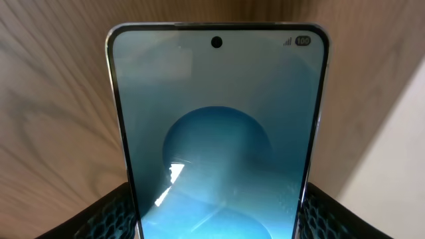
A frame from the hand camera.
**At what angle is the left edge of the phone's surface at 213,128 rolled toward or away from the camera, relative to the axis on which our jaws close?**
1 degree away

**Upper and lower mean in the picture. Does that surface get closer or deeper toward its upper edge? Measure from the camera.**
Closer

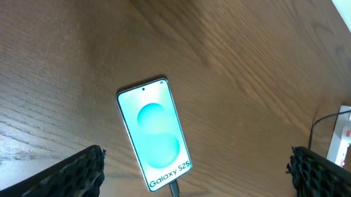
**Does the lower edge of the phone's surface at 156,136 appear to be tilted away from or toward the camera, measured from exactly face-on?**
Away

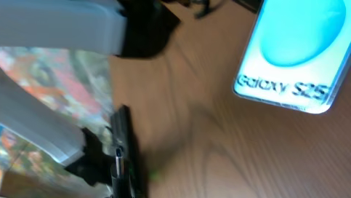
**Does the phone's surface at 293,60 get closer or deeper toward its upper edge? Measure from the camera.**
Deeper

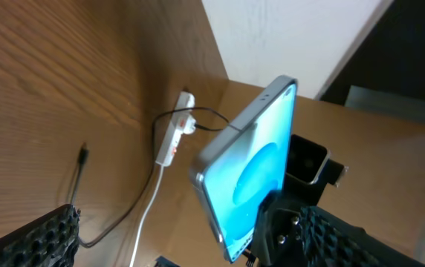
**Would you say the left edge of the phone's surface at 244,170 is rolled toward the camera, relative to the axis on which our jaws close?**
Yes

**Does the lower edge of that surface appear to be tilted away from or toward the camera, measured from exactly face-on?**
Away

